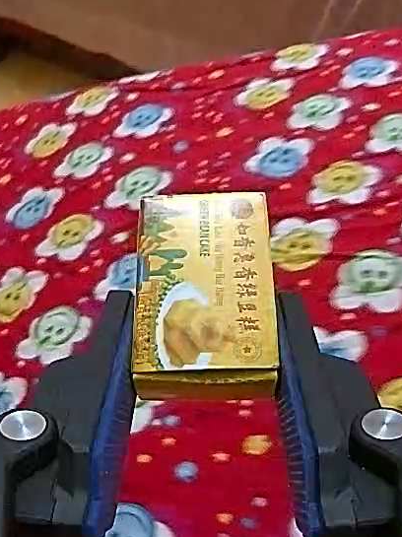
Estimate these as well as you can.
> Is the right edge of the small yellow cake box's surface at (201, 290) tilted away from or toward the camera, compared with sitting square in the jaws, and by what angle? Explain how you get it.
Normal (right, down, forward): (-0.11, -0.53, -0.84)
Line between the fingertips: (1.00, 0.00, -0.01)
Result: toward by 6 degrees
